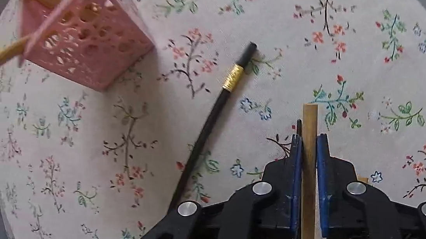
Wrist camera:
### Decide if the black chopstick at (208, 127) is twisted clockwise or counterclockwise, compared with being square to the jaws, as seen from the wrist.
CW

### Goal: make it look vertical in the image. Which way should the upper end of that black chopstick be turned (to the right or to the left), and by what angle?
turn it 26 degrees left

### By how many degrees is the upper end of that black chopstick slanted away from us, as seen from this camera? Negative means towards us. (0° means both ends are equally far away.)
-4

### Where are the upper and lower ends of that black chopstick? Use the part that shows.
(253, 42) and (170, 213)

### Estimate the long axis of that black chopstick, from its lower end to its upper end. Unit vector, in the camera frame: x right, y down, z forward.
[0.46, -0.89, -0.02]

